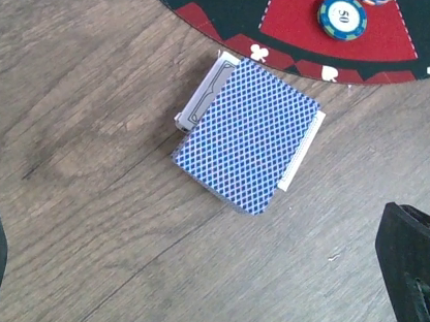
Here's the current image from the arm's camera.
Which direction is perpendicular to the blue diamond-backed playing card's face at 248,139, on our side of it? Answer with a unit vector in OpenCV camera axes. [0.15, -0.05, -0.99]
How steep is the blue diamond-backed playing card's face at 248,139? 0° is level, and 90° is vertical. 3 degrees
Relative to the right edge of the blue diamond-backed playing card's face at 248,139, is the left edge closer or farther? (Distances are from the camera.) closer
